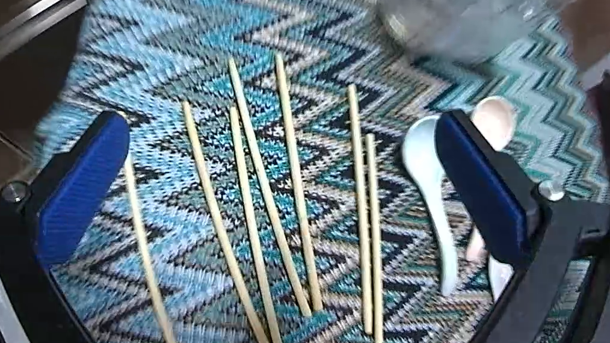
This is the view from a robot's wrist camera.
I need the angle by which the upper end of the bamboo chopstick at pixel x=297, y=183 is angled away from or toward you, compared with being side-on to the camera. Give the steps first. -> Ends: upper x=278, y=53; lower x=318, y=311
Axis, lower to upper (right, down, forward): (-0.16, -0.98, 0.13)
Result: Away from me by 6°.
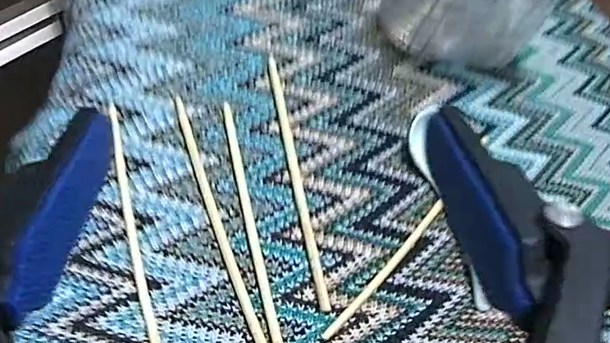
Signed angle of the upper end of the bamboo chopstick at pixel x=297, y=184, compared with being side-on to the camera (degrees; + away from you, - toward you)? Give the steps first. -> Ends: upper x=270, y=54; lower x=325, y=312
Axis, lower to upper (right, down, forward): (-0.20, -0.88, 0.44)
Result: 27
